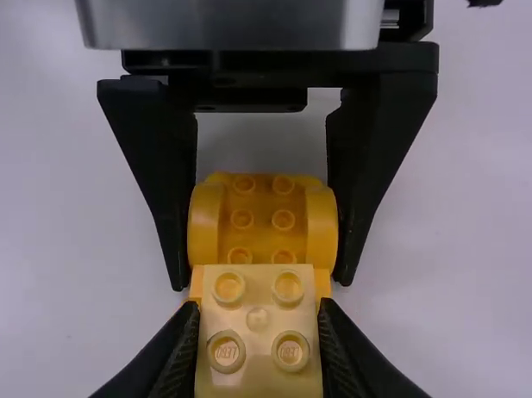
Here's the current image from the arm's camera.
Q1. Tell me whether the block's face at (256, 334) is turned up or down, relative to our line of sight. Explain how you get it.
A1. Normal (right, down, forward): (0.04, -0.50, -0.86)
Result: up

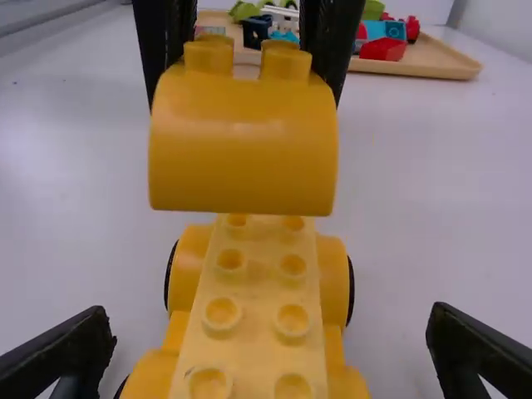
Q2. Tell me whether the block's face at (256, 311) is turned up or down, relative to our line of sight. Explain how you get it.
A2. Normal (right, down, forward): (0.05, -0.78, -0.62)
Result: up

